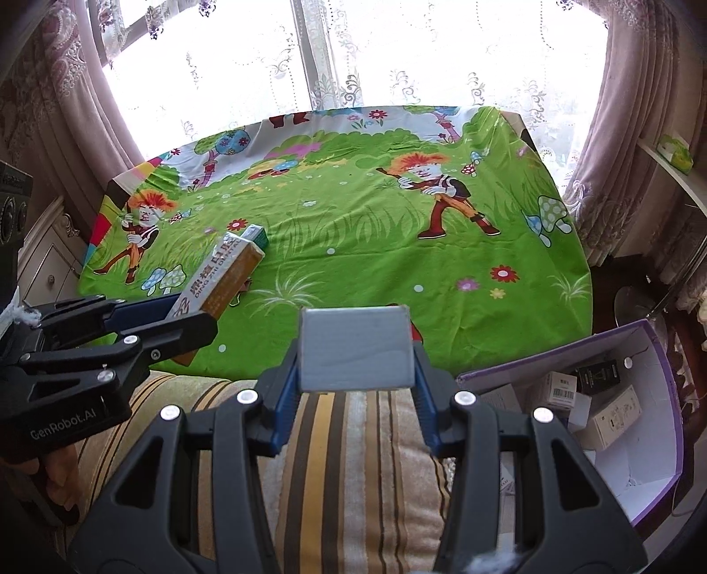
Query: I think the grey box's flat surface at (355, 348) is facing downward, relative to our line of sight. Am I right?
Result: no
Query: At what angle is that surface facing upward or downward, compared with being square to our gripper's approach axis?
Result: 40° up
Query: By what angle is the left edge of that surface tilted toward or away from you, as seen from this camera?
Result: 0°
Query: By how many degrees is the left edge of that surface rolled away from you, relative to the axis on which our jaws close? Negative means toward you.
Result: 0
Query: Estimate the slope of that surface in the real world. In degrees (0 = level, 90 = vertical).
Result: 17°
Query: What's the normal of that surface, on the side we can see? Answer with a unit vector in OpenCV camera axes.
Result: [-0.01, -0.38, -0.93]
